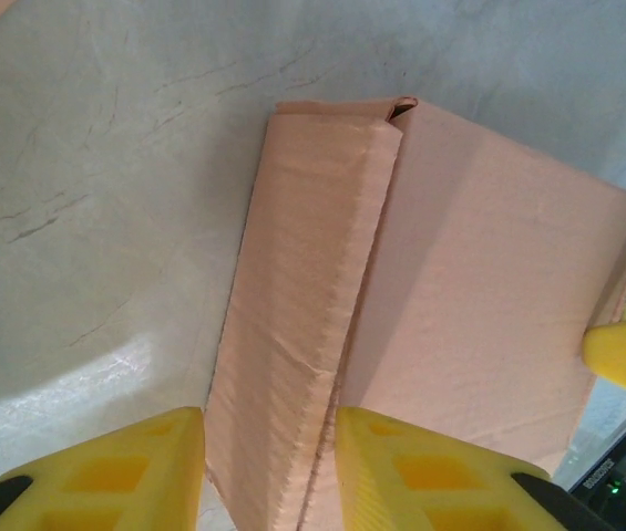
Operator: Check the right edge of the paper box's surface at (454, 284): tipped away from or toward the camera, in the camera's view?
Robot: Away from the camera.
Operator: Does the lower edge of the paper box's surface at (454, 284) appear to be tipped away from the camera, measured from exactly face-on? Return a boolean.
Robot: True
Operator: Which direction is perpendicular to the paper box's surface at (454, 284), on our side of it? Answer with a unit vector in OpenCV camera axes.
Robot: (0.61, 0.25, -0.75)
